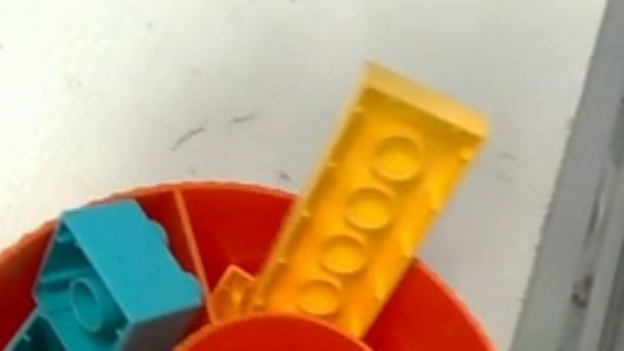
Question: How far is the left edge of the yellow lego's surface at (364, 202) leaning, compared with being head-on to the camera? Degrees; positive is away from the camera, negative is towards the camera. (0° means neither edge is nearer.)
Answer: 6

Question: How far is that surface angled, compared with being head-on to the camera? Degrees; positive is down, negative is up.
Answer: 34

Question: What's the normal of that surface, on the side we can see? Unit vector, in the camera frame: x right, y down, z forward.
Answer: x=-0.13, y=0.54, z=-0.83

